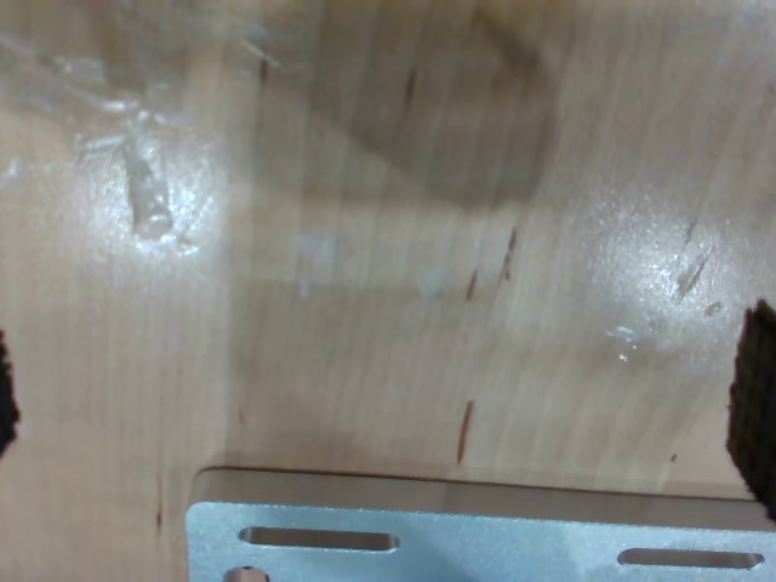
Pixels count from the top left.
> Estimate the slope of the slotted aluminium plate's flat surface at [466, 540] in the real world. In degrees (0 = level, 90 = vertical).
1 degree.
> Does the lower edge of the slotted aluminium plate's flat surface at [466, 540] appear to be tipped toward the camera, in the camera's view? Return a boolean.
False
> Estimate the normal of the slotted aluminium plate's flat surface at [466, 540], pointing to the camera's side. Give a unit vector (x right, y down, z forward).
x=0.03, y=0.56, z=-0.83
